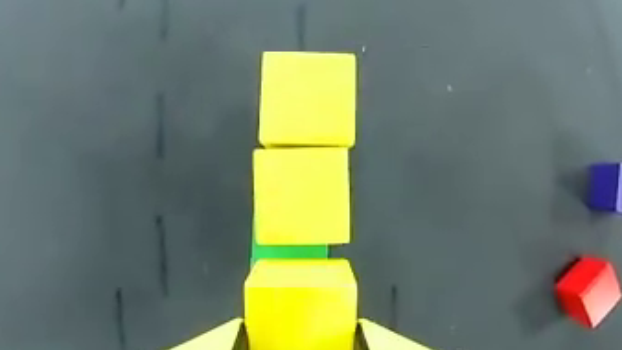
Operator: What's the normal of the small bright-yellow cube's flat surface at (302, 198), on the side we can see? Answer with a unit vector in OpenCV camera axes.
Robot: [0.02, -0.04, -1.00]
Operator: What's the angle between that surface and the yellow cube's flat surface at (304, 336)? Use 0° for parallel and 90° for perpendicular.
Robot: 11 deg.
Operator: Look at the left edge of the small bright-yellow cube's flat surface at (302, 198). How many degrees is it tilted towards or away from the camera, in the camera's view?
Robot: 0 deg.
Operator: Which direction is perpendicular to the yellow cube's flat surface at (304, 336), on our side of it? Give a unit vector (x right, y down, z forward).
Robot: [-0.01, -0.23, -0.97]
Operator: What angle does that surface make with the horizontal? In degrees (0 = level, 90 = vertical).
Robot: 11 deg.
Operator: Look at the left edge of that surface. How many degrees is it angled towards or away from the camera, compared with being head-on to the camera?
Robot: 2 deg away.
